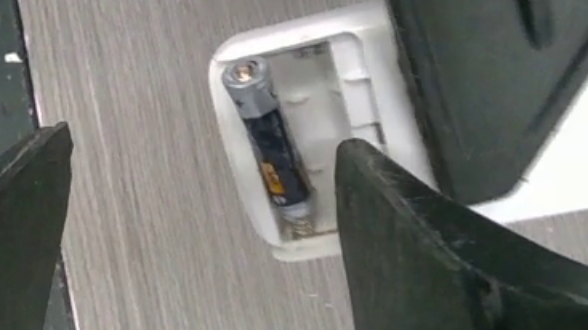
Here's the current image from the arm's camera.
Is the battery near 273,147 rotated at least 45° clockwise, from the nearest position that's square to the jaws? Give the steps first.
Ends: upper 242,61; lower 305,236
Axis, lower to upper (right, down, forward): (-0.26, -0.76, -0.60)
Fingers: (-0.06, -0.85, 0.52)
Result: no
